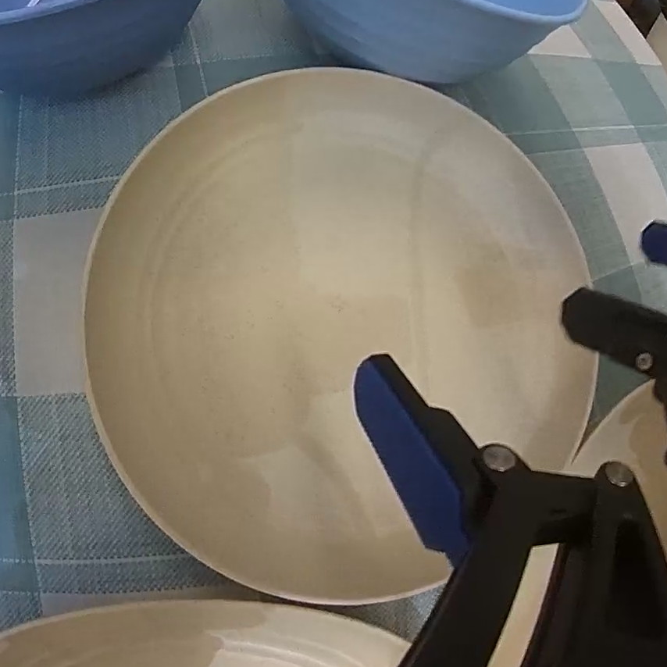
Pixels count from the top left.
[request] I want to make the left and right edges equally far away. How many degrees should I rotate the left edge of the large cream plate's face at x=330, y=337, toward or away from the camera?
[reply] turn it away from the camera by 15°
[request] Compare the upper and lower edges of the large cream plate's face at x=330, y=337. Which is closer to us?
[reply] the lower edge
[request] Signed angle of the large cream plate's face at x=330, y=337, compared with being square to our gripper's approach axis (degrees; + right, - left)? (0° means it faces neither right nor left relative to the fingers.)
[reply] -5
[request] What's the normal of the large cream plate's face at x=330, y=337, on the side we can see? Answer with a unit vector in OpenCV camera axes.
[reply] (0.25, -0.23, -0.94)
